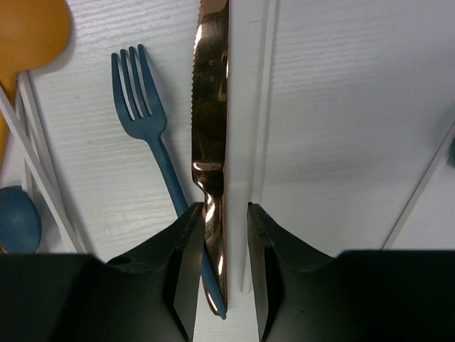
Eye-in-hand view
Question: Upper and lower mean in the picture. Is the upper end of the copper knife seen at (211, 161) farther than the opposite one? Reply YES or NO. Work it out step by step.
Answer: Ends: upper (205, 0); lower (217, 318)
Axis, lower to upper (right, down, forward): x=-0.02, y=-0.95, z=-0.31
Result: NO

